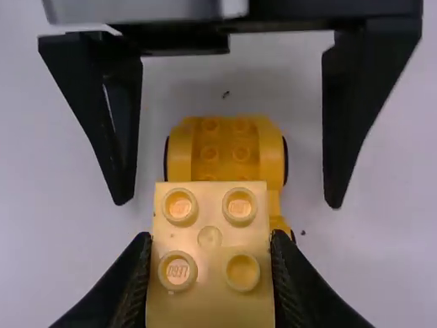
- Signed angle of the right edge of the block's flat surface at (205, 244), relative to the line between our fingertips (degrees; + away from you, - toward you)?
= -1
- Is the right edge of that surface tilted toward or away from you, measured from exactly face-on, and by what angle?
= 3° toward me
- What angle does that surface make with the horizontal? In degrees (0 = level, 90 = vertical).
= 4°
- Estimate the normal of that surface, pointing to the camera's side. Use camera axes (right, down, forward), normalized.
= x=-0.01, y=-0.33, z=-0.94
